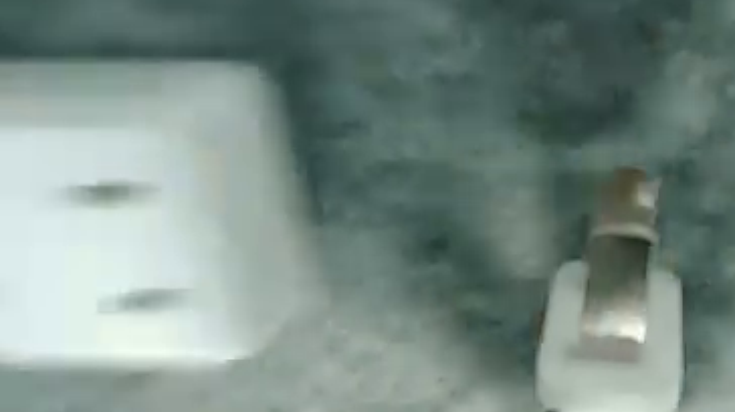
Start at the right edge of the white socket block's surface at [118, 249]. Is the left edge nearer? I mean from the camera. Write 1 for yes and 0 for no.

0

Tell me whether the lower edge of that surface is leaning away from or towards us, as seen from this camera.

away

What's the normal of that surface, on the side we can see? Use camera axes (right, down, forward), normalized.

[-0.24, 0.41, -0.88]

